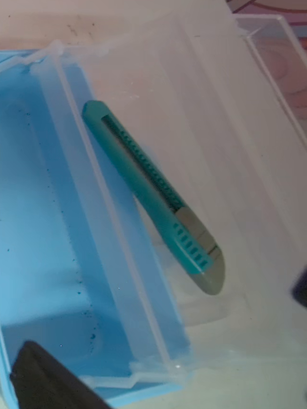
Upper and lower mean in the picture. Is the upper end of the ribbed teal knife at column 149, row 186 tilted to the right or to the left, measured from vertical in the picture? to the left
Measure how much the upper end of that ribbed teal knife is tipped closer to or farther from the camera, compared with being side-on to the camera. closer to the camera by 10 degrees
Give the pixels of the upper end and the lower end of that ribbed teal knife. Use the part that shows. column 88, row 101 and column 225, row 292
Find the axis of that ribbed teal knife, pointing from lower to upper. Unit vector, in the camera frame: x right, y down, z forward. [-0.47, -0.86, -0.20]
